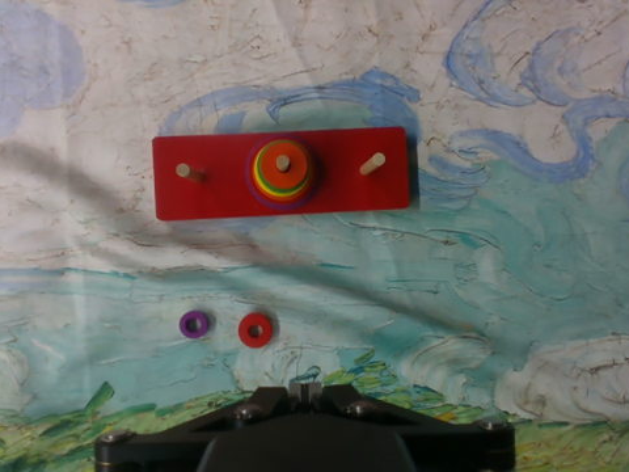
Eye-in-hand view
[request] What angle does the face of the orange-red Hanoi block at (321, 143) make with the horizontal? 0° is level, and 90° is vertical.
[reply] 0°
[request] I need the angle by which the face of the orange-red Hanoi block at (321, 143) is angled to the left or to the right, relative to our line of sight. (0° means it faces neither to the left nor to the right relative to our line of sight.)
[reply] 4° right
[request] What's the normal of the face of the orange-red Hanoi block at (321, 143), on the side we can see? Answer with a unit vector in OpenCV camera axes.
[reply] [0.05, -0.02, -1.00]
